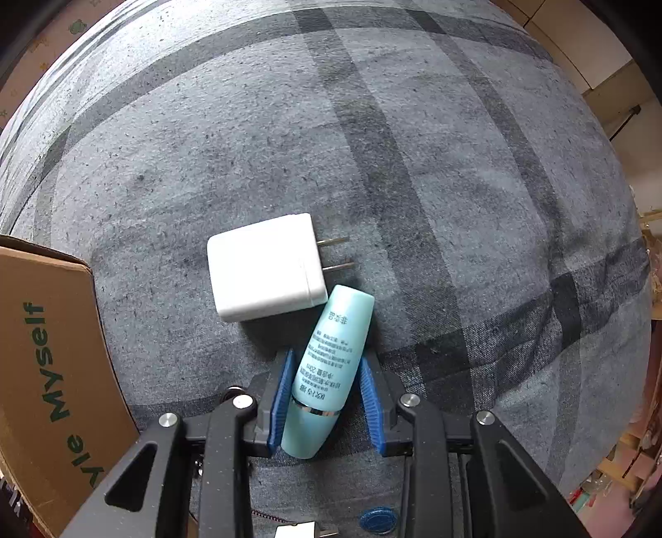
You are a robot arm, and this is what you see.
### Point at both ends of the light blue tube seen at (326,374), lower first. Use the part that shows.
(300,458) and (351,288)

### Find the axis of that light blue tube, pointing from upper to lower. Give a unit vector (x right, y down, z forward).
(-0.27, 0.95, -0.13)

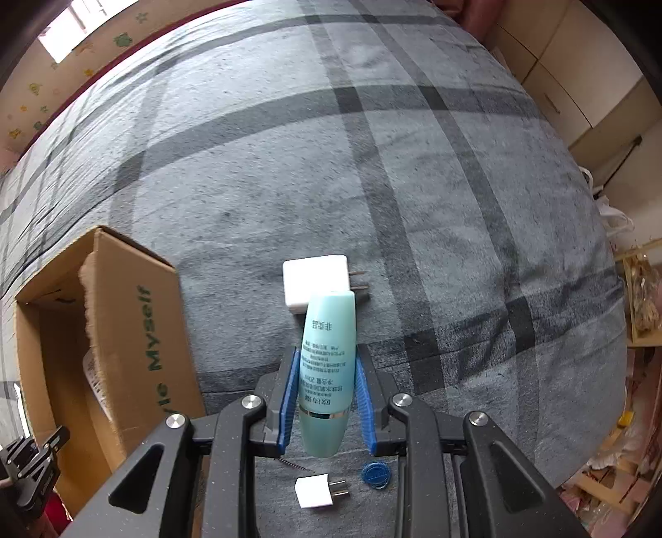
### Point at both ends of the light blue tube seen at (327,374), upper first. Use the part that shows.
(332,290) and (321,457)

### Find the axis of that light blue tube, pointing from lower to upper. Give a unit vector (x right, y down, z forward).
(0.06, -0.99, 0.11)

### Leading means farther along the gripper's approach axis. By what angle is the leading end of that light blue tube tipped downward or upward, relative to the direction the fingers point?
Up by 73 deg

